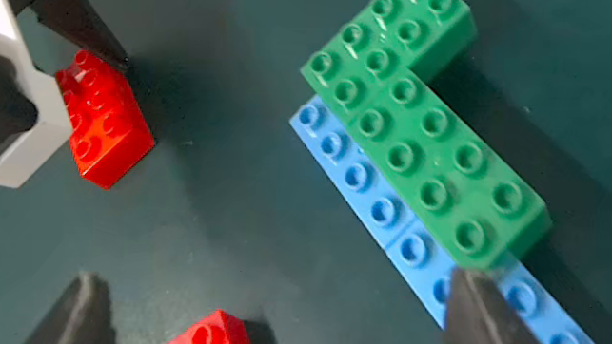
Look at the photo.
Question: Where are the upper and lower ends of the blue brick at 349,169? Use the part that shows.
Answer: 301,108 and 400,234

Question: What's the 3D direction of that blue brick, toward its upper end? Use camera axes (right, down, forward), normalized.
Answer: (-0.52, -0.65, 0.55)

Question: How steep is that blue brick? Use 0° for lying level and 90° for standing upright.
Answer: 4°.

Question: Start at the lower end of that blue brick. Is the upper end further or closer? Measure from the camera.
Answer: Further.

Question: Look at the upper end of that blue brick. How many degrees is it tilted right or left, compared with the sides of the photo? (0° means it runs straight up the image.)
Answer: 38° left.

